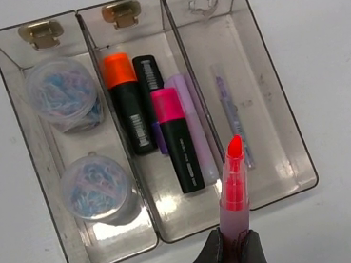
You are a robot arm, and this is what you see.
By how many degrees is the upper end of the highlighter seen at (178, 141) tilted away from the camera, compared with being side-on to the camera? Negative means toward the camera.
7

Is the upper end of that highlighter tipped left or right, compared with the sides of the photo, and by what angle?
19 degrees left.

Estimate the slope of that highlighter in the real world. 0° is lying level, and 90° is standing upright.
7 degrees.

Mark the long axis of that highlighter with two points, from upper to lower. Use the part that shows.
(160, 89) and (196, 191)

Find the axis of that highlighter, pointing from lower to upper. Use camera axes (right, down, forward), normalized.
x=-0.32, y=-0.94, z=0.15

